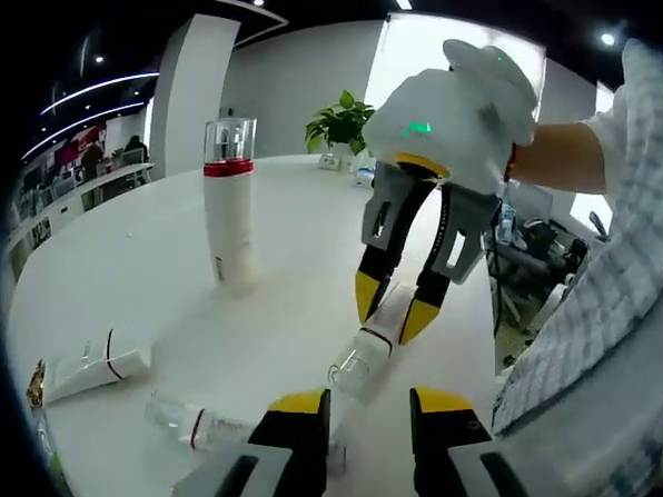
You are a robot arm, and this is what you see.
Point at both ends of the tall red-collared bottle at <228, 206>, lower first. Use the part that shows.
<237, 295> and <232, 117>
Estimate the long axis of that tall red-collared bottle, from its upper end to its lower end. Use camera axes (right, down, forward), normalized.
(-0.08, 0.91, 0.40)
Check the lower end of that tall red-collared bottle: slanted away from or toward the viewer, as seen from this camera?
away
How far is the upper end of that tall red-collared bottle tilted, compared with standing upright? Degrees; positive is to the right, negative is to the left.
1
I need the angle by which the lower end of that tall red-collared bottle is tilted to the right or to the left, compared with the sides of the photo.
right by 2 deg
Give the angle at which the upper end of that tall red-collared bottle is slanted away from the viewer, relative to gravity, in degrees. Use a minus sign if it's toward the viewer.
4
